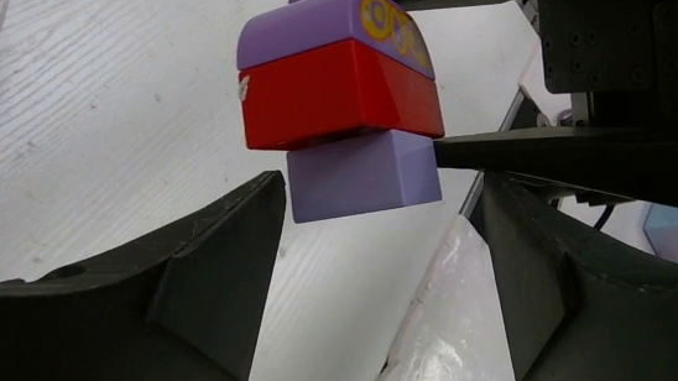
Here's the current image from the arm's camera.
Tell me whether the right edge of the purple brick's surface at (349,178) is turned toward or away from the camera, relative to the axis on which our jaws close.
toward

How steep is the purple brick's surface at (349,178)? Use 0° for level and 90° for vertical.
64°

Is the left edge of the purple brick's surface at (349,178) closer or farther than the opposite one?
farther

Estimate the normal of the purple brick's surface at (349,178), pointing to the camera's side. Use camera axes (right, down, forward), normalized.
(-0.45, 0.10, -0.89)

